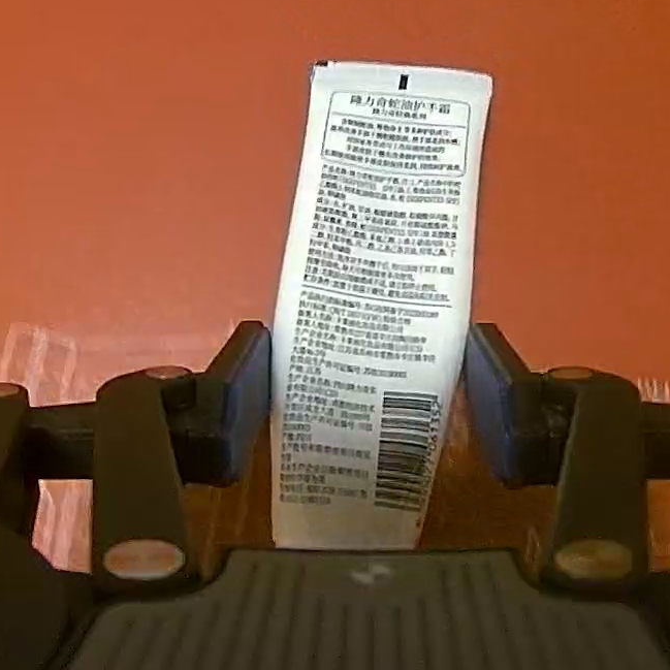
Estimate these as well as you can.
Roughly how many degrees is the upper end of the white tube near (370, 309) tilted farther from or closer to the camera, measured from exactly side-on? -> 8 deg farther from the camera
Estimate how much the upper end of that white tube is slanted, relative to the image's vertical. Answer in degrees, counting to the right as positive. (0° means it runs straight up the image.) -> 6
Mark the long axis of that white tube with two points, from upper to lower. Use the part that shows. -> (396, 63) and (342, 555)
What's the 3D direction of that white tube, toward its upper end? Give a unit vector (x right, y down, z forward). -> x=0.12, y=-0.99, z=0.09
